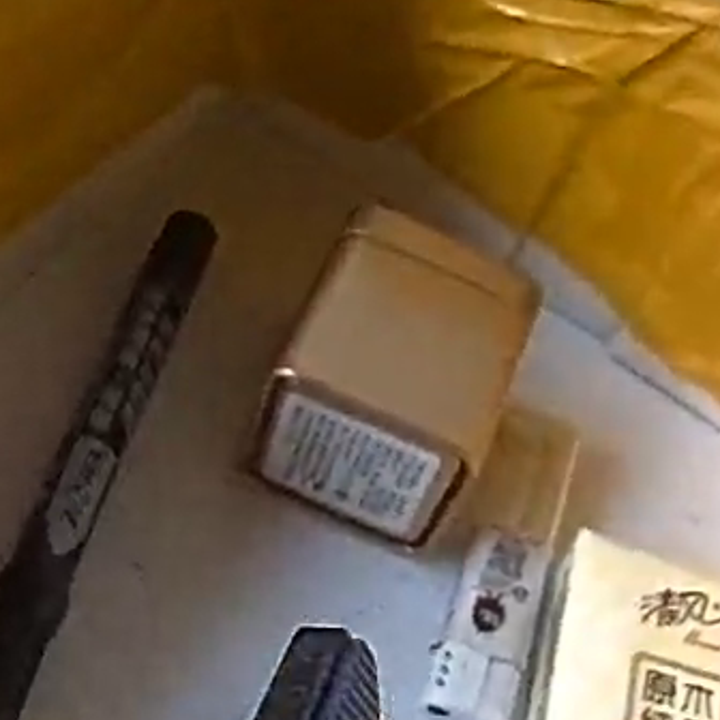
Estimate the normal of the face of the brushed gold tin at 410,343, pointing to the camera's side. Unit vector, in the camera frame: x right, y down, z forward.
[0.21, -0.50, -0.84]

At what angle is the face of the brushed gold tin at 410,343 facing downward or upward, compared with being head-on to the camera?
upward by 32°

